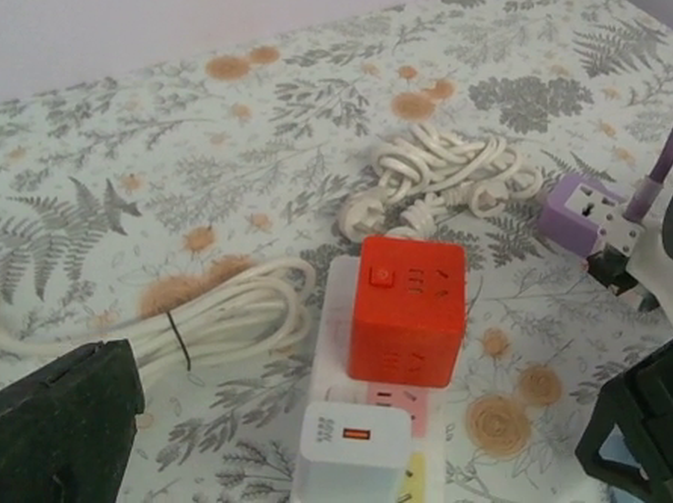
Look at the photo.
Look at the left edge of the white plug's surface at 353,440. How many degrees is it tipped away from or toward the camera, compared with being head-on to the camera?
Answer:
4 deg toward
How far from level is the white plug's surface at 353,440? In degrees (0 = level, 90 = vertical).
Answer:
1 deg
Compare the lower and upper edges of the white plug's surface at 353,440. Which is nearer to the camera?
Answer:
lower
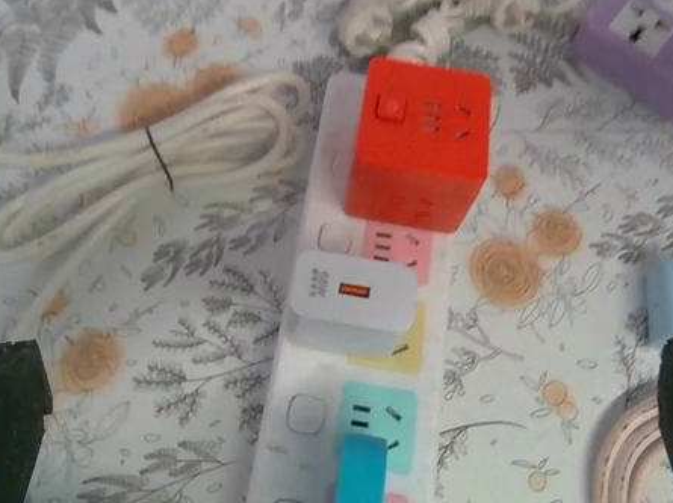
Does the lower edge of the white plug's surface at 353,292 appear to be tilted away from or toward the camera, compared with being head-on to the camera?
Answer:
toward
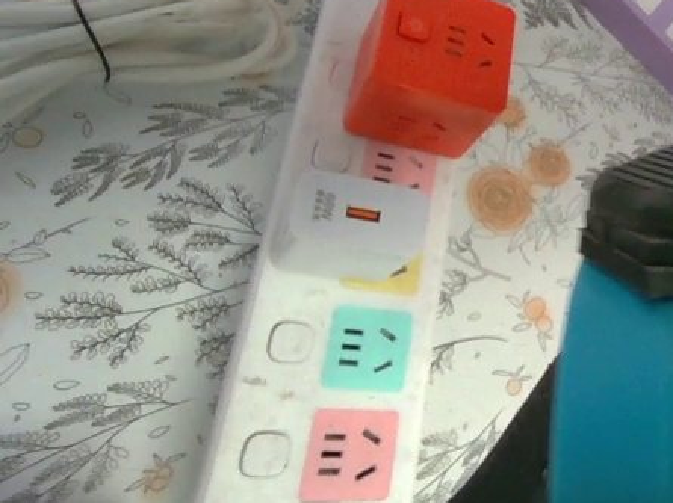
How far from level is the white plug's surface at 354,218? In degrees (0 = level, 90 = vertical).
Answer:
0 deg
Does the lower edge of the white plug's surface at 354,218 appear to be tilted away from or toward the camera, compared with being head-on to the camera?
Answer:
toward
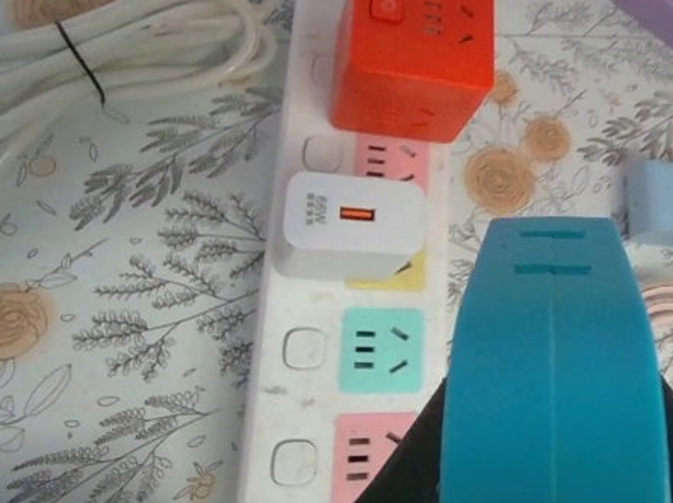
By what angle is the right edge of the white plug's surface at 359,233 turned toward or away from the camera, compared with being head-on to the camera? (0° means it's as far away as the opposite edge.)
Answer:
9 deg away
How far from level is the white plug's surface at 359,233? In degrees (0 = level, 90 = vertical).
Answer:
1 deg
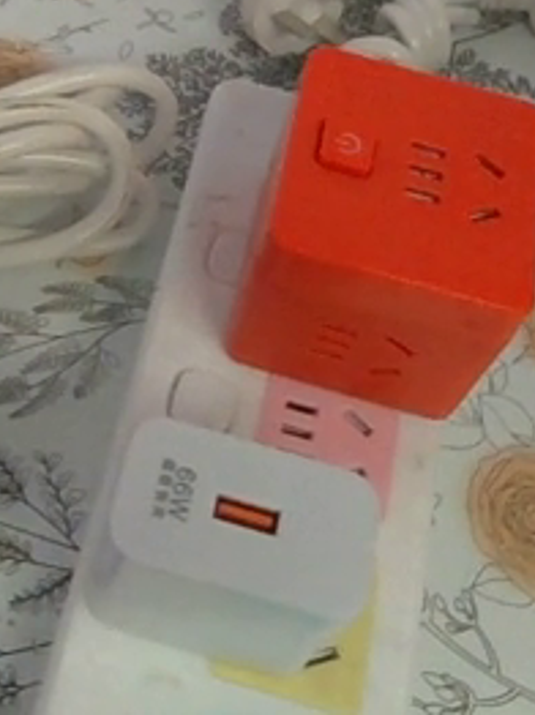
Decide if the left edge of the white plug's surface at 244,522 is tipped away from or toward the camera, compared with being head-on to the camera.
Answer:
toward
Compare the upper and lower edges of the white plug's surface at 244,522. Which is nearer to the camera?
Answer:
lower
